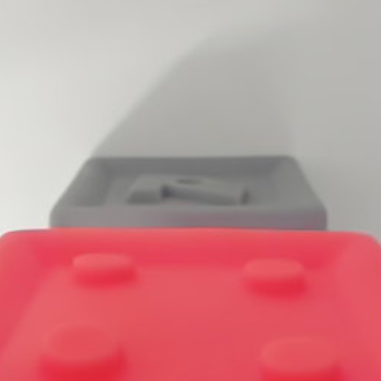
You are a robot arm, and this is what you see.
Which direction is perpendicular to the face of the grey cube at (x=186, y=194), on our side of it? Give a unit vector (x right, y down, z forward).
[-0.01, -0.97, -0.22]
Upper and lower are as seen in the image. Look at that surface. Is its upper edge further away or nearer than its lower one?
Further away
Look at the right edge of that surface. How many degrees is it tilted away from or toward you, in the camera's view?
3° toward
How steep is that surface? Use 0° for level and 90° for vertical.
89°
